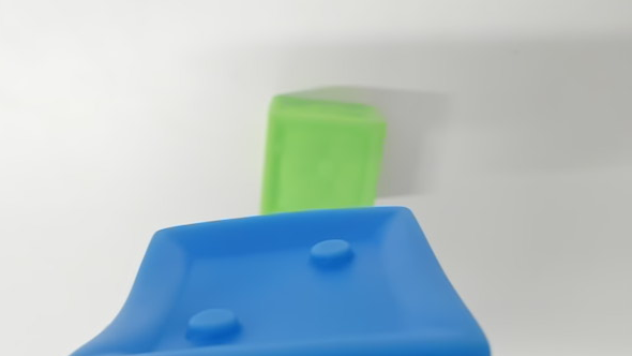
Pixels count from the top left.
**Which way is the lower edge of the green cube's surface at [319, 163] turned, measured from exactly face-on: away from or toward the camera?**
away

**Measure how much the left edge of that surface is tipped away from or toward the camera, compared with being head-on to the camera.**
0 degrees

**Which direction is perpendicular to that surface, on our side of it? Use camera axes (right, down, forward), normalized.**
[0.00, 0.23, -0.97]

